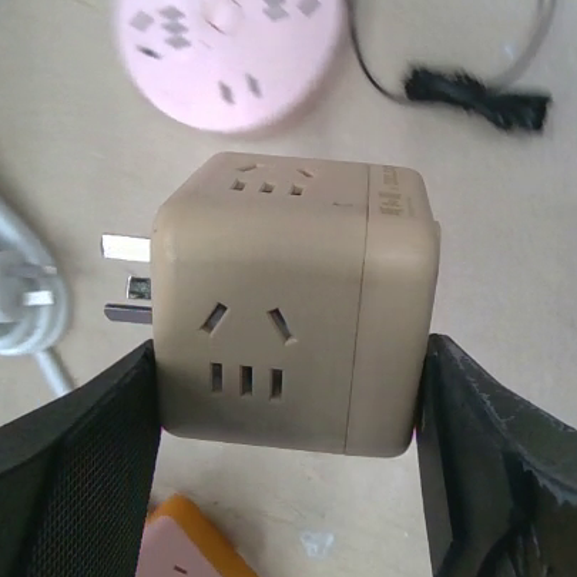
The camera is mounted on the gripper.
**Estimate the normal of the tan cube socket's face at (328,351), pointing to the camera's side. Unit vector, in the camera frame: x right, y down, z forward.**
[-0.12, 0.39, -0.91]

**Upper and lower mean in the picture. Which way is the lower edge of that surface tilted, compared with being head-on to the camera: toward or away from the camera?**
away

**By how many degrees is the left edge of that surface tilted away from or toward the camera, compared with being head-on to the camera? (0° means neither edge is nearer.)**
away by 4°

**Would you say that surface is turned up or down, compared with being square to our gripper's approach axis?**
up

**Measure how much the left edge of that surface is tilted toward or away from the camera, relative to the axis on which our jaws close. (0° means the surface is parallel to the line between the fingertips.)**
away by 3°

